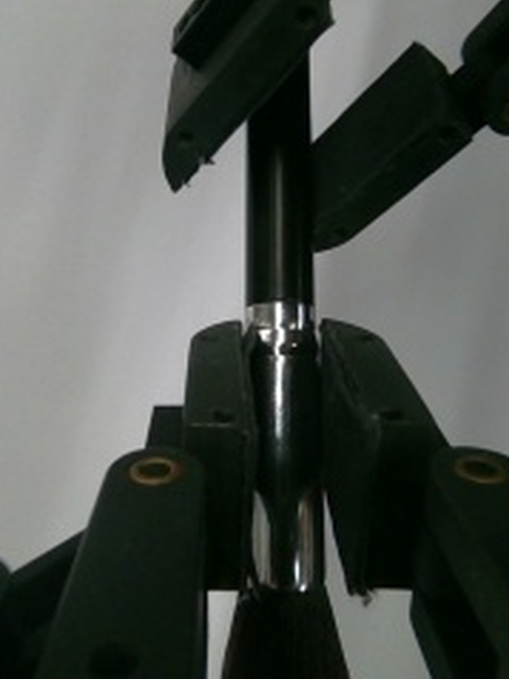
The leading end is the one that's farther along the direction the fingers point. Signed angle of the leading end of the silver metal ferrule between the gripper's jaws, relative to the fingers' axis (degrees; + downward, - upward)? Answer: -68
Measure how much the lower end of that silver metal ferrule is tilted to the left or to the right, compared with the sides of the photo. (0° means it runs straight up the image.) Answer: 0°
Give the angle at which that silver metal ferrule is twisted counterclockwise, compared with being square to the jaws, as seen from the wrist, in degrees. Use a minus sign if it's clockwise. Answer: 0
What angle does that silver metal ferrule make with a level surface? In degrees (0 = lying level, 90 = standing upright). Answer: 9°
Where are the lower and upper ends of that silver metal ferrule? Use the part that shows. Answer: 287,589 and 285,302
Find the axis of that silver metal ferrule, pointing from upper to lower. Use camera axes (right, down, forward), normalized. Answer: (0.00, 1.00, -0.08)
